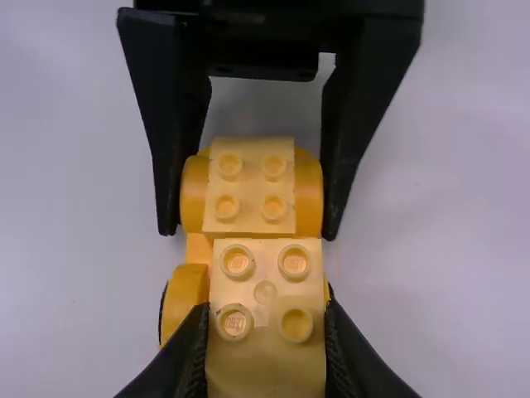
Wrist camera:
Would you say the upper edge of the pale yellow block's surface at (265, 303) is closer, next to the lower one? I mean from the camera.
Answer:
No
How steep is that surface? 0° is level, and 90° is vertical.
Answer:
5°
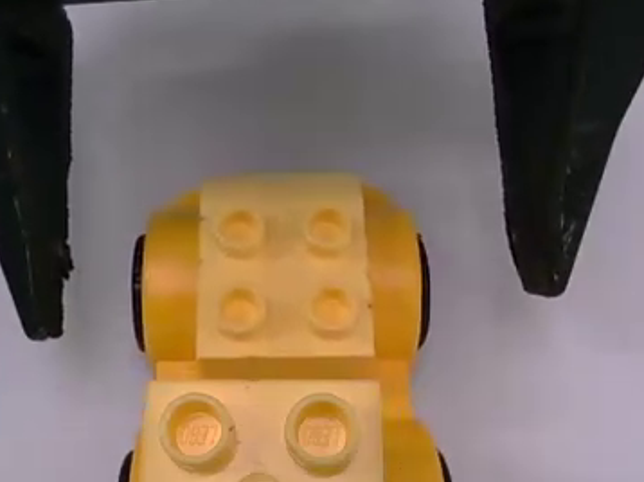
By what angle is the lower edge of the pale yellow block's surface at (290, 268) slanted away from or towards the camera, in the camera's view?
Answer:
26° towards
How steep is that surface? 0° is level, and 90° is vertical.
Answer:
1°
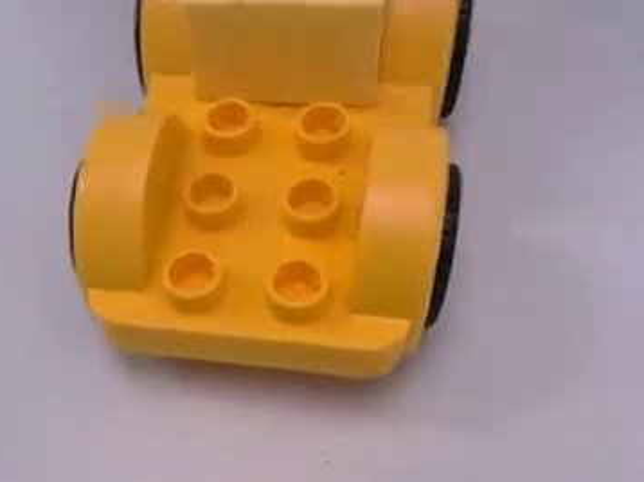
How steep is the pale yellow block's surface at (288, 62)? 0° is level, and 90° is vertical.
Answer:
85°
